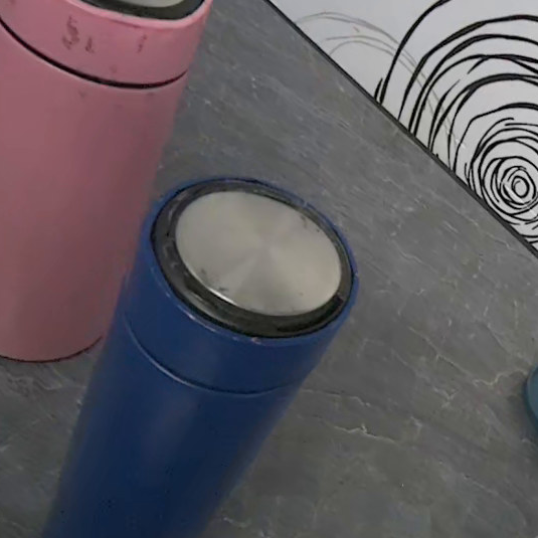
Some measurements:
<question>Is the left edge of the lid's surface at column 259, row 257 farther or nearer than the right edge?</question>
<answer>Nearer</answer>
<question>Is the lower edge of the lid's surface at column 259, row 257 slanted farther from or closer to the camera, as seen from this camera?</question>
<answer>Closer</answer>
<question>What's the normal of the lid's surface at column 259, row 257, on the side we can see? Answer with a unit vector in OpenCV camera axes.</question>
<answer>x=0.29, y=-0.57, z=-0.77</answer>
